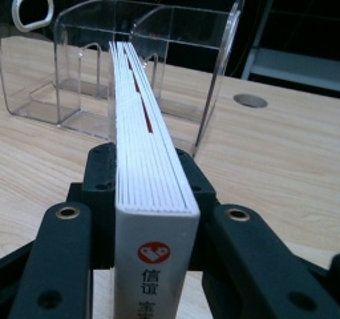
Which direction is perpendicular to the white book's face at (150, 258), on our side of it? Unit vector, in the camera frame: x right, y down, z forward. (0.16, 0.50, -0.85)
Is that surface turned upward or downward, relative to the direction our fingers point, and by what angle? Downward by 13°
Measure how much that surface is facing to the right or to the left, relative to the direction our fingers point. To the left by 1°
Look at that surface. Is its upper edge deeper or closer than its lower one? Closer
